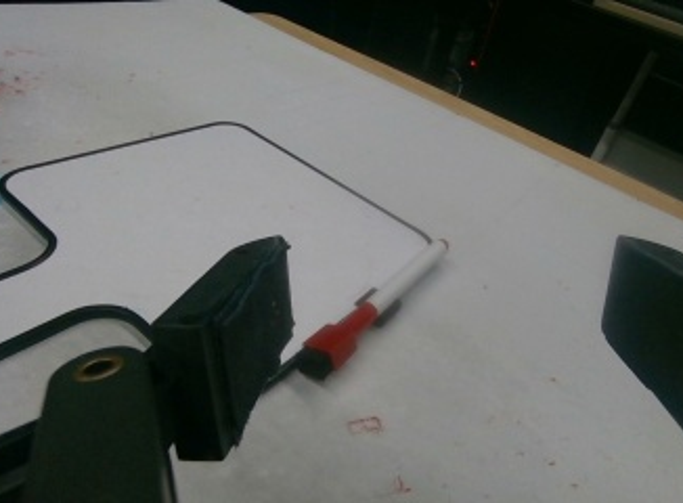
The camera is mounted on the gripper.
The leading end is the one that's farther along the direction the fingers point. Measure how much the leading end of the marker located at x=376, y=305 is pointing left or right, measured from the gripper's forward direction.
30° right.
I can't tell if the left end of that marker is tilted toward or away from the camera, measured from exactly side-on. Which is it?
Toward.
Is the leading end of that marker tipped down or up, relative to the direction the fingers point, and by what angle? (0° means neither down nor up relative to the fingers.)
10° up.
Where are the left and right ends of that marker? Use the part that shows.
x=302, y=372 and x=446, y=241
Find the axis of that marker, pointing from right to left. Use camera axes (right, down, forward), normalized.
x=-0.60, y=0.41, z=-0.69
